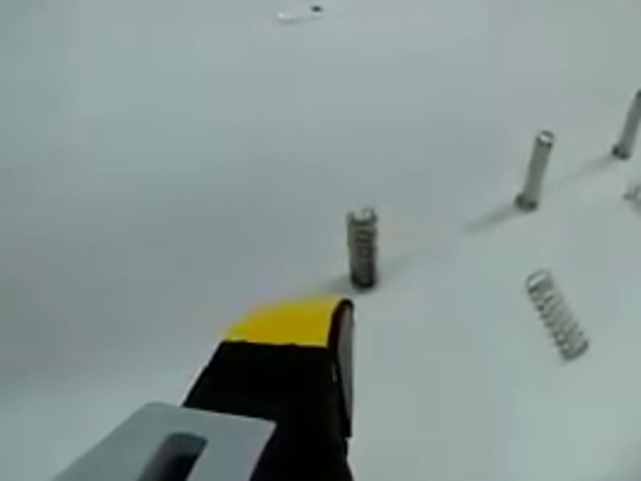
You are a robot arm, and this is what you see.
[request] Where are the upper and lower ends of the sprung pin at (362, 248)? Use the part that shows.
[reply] (362, 207) and (363, 290)
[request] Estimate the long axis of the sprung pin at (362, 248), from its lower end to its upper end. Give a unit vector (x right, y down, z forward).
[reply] x=-0.05, y=-0.66, z=-0.75
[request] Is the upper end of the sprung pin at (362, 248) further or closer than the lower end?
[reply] Closer
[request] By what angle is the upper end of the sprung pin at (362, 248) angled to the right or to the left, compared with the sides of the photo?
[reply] 1 degree to the left
